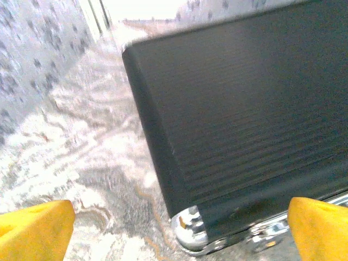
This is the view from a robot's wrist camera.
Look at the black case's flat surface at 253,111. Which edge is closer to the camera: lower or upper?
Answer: lower
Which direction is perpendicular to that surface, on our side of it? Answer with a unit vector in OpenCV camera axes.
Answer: x=-0.11, y=-0.63, z=-0.77
